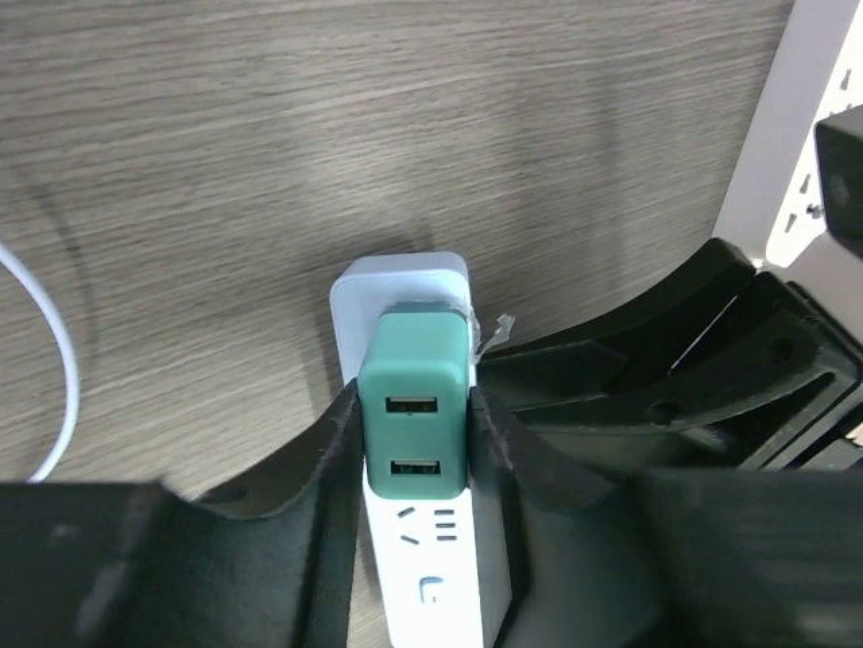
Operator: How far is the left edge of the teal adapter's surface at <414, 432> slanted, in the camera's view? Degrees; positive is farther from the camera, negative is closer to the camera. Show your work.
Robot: Normal (right, down, forward): x=-0.06, y=0.36, z=-0.93
Result: 6
